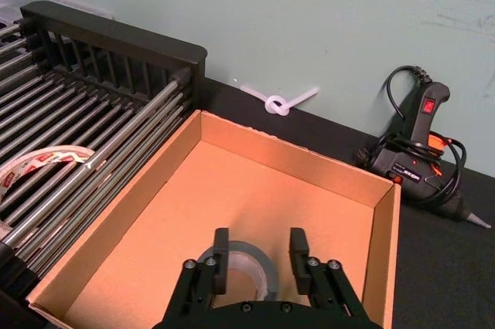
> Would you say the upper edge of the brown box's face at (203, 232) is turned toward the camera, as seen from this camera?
No.
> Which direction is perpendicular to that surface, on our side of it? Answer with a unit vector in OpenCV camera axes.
(0.09, -0.66, -0.75)
